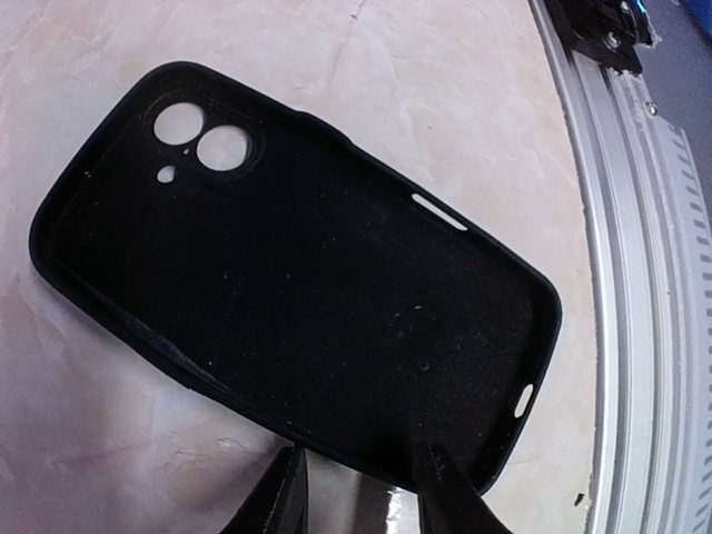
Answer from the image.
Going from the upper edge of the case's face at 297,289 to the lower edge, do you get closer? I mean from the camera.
Yes.
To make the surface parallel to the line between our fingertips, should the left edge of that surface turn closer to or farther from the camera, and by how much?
Turn it 16 degrees farther from the camera.
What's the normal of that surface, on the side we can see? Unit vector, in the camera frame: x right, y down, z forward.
x=0.26, y=-0.21, z=-0.94
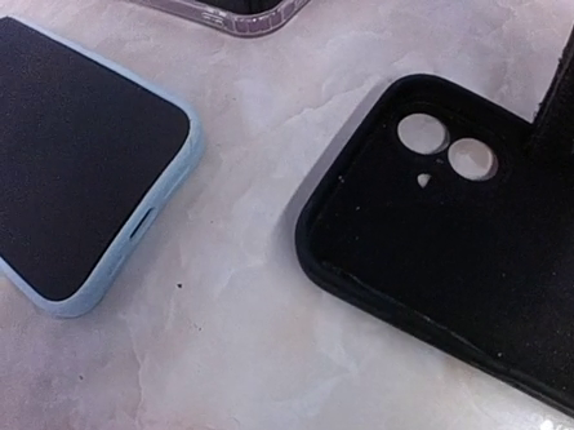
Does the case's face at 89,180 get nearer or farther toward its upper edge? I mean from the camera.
Farther.
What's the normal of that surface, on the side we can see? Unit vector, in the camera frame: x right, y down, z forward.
x=-0.11, y=-0.38, z=-0.92
